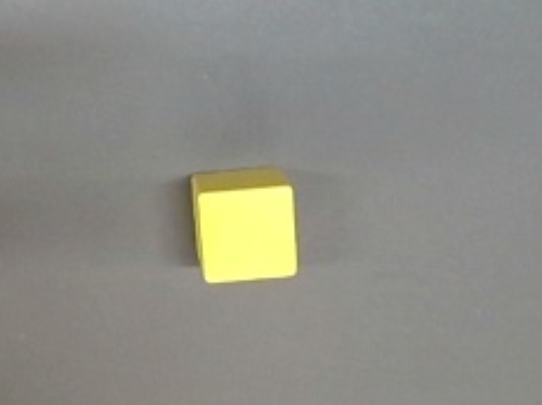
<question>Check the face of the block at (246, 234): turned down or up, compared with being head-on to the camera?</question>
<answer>Down</answer>
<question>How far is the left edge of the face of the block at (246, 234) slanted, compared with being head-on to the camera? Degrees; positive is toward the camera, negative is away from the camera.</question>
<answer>7</answer>
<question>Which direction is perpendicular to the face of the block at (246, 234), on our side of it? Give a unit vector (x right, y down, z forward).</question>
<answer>x=0.14, y=0.22, z=-0.97</answer>
